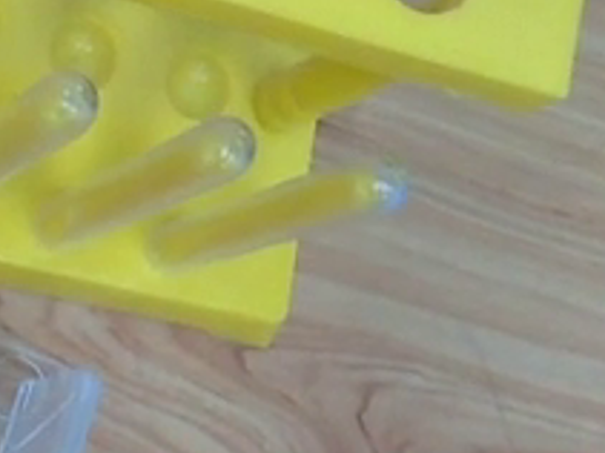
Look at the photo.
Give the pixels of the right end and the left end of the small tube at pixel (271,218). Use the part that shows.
(404,173) and (149,259)

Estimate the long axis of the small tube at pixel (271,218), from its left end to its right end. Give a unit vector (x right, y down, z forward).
(0.63, -0.19, -0.75)

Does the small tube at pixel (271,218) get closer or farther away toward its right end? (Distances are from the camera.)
closer

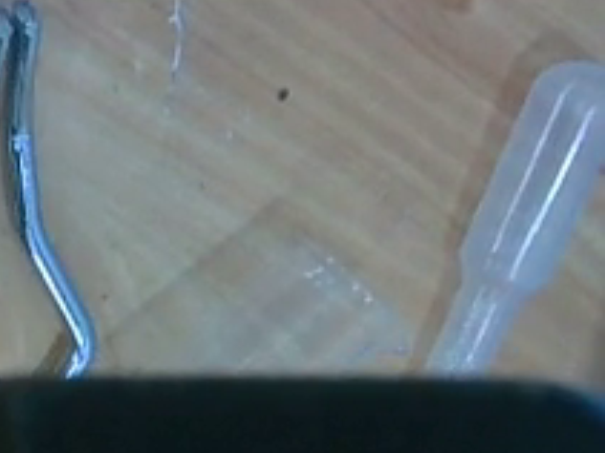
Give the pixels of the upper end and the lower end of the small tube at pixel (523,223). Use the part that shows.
(589,61) and (458,381)

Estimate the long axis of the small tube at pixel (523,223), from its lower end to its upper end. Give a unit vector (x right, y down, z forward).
(0.31, -0.91, -0.27)

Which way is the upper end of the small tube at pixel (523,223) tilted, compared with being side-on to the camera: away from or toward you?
toward

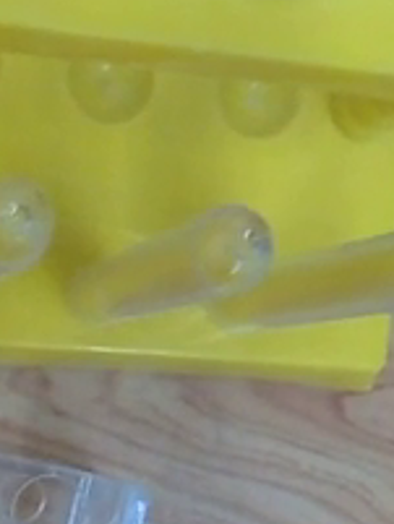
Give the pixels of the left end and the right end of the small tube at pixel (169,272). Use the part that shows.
(72,305) and (271,238)

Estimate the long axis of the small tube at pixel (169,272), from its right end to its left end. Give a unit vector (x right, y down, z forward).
(-0.41, 0.13, 0.90)

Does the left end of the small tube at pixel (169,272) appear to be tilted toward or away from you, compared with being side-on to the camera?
away

